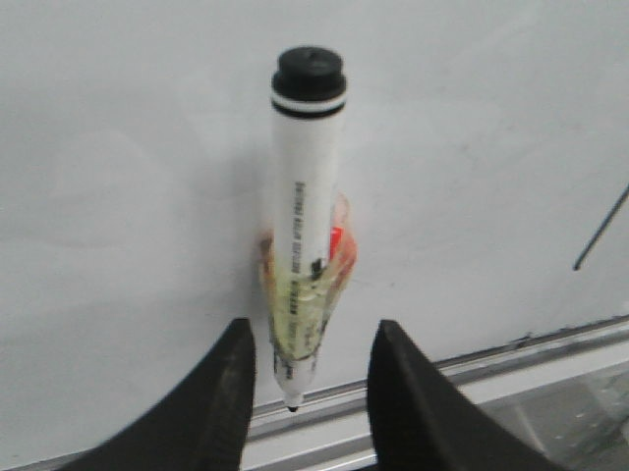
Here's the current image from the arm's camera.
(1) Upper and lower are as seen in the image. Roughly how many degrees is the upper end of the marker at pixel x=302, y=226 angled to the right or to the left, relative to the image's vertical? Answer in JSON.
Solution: {"direction": "right", "degrees": 4}
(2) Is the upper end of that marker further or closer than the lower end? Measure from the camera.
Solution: closer
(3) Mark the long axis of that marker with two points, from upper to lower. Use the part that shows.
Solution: x=315, y=46 and x=289, y=410
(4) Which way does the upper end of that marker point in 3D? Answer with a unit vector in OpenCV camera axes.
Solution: x=0.07, y=-0.74, z=-0.67
